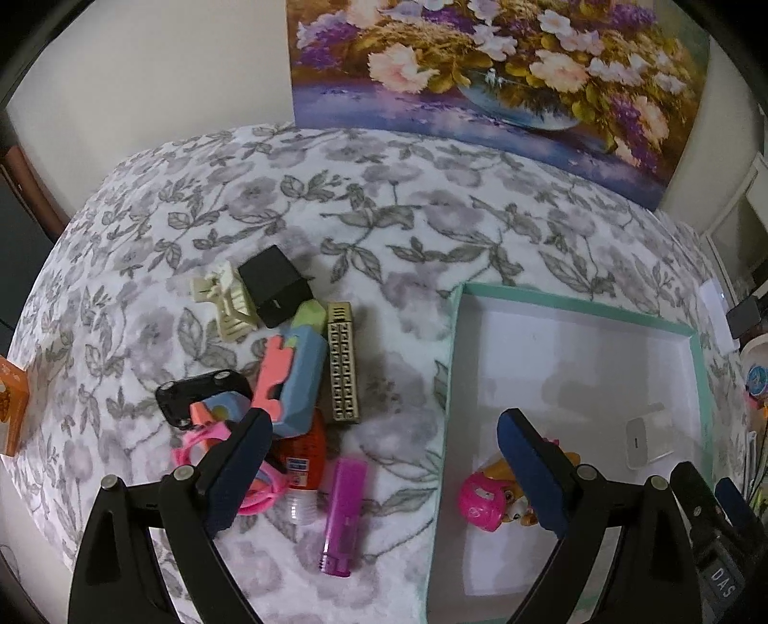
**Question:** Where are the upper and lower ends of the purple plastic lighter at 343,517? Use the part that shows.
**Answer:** 352,456 and 335,576

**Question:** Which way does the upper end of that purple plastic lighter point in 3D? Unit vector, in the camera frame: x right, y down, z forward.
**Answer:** [0.13, -0.86, 0.49]

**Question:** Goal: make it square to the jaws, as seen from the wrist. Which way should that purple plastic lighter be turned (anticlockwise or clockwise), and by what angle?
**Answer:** Turn it anticlockwise by 10°.

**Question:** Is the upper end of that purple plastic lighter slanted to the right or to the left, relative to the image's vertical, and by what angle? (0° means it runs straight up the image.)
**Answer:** Right by 8°.

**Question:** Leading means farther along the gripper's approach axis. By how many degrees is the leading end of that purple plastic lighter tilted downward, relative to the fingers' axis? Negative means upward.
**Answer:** -49

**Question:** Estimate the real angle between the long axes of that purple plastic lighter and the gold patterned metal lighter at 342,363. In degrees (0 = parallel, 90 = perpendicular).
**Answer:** 15°.

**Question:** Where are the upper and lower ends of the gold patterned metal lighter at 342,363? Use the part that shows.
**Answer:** 337,302 and 347,423

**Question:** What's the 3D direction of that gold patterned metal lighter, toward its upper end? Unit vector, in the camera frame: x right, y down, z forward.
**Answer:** [-0.13, -0.87, 0.48]

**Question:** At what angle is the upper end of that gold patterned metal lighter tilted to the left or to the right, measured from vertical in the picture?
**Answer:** Left by 5°.

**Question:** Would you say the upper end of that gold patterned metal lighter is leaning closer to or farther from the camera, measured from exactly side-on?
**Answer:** Farther.

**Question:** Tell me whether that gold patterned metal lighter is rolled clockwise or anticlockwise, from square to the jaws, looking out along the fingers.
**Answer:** Anticlockwise.

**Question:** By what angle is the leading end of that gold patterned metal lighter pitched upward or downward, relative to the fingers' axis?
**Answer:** Up by 49°.

